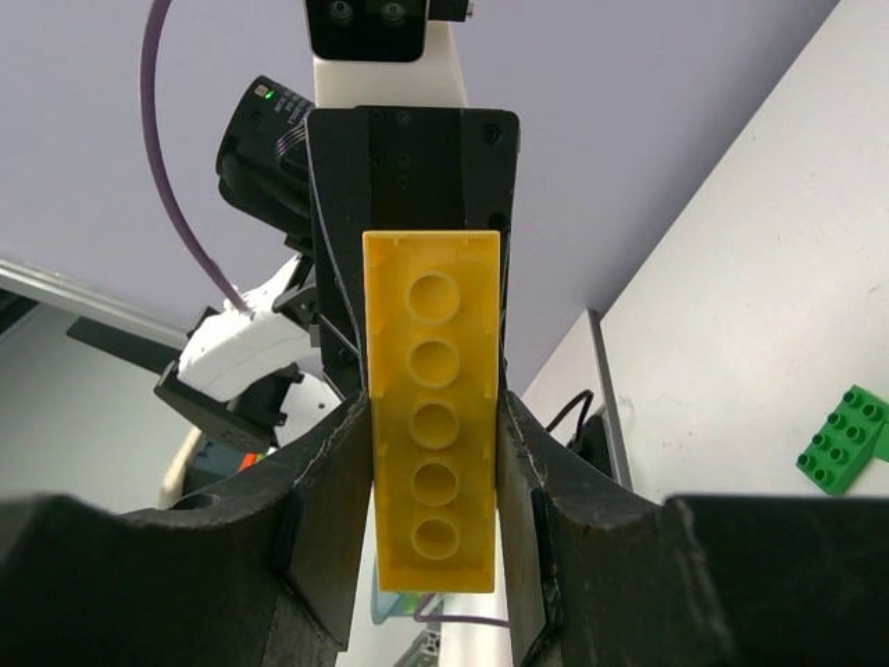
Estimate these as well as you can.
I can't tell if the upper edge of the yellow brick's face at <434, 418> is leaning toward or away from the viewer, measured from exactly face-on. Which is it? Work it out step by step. Normal (right, down, forward): [-0.06, 0.27, -0.96]
Result: toward
